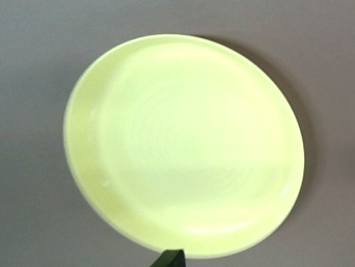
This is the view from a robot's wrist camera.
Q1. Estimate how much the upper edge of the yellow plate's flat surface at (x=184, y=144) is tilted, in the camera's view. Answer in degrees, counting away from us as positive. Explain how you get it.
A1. Normal (right, down, forward): [-0.38, 0.35, -0.86]
Result: -24

